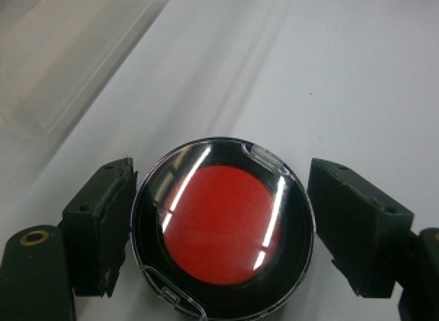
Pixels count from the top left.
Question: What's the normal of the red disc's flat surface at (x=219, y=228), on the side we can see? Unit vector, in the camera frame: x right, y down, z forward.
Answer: (0.08, -0.39, -0.92)

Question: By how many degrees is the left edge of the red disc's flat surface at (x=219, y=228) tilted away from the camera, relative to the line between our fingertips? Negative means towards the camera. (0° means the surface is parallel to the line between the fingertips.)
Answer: 0

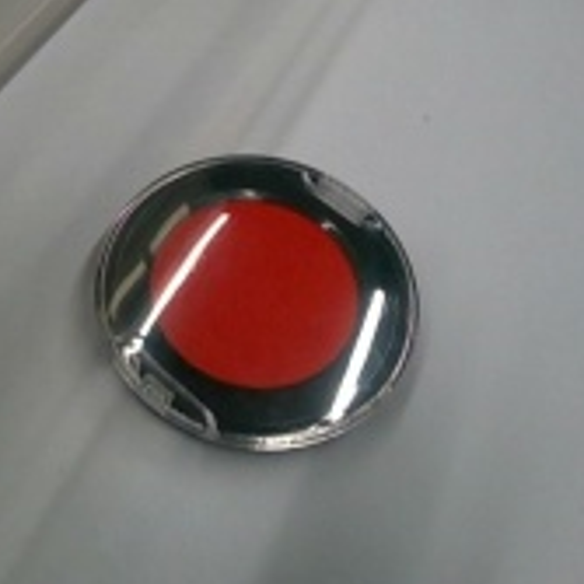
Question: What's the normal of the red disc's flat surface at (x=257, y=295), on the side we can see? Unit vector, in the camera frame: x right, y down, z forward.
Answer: (0.18, -0.45, -0.88)

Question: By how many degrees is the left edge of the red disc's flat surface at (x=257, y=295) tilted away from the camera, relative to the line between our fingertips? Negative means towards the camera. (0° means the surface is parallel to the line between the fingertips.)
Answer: -4

